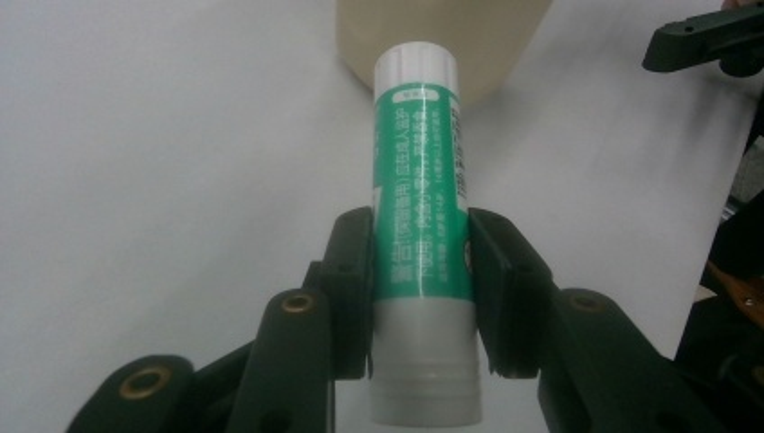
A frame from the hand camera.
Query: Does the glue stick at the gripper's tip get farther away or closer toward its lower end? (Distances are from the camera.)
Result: Closer
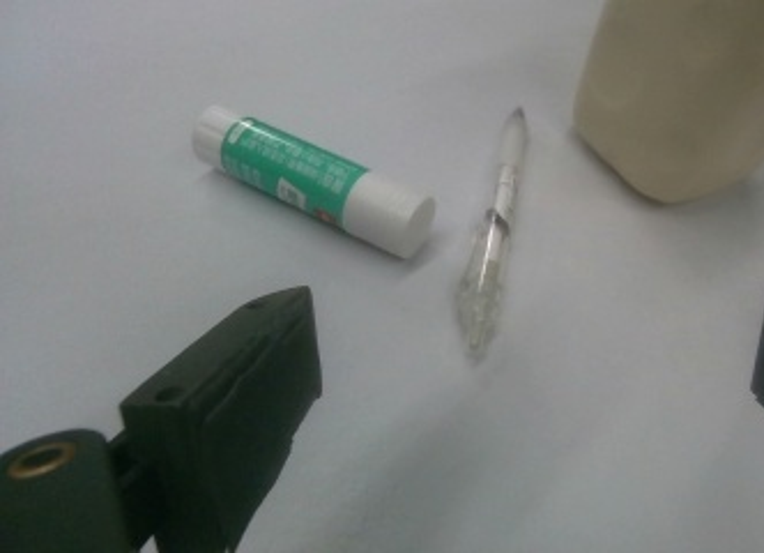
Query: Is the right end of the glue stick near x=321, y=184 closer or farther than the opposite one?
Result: Closer
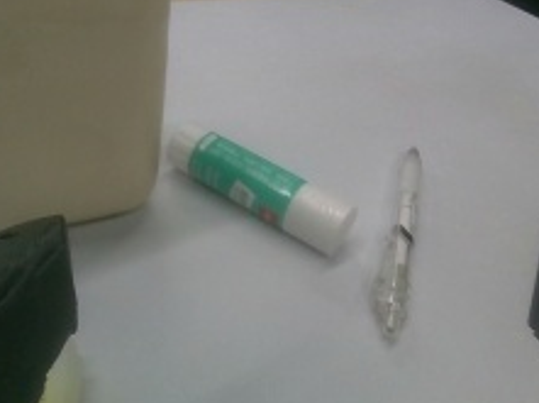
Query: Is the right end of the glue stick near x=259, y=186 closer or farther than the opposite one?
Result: Closer
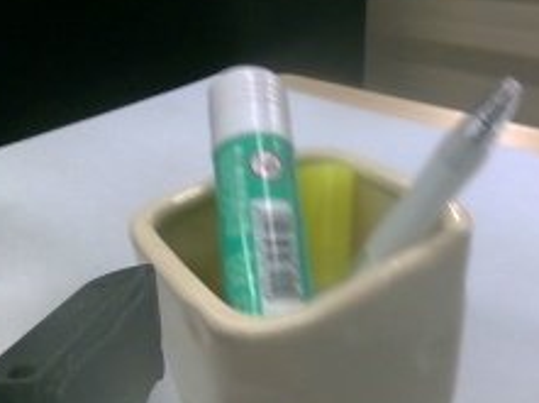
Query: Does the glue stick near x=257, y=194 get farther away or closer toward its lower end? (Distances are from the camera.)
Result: Closer
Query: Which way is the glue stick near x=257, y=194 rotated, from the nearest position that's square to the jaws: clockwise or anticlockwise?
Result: Anticlockwise
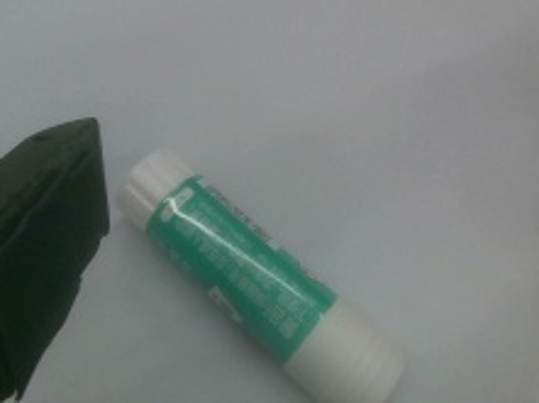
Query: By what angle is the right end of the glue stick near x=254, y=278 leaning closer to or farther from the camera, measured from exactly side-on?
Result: 7° closer
